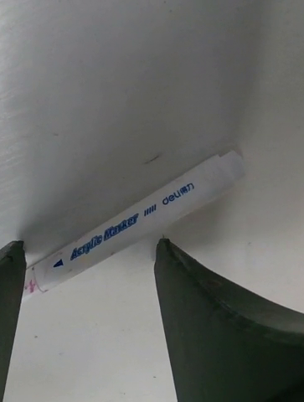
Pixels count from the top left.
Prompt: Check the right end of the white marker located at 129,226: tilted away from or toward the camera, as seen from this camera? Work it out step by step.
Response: Ends: right 243,160; left 19,290
Axis, left to right (right, down, forward): [0.84, -0.51, -0.17]
Result: toward

